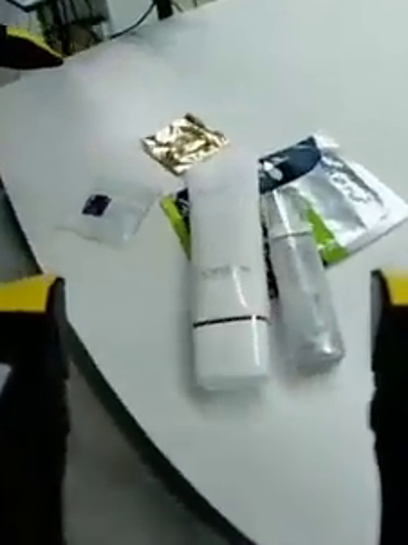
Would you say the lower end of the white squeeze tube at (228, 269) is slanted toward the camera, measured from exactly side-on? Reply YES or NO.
YES

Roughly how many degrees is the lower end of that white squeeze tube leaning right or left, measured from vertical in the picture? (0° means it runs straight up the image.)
4° right.

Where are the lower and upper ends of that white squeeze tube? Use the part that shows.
(236, 388) and (219, 147)

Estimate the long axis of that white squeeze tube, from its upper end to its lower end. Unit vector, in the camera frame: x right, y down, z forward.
x=0.01, y=0.80, z=-0.60

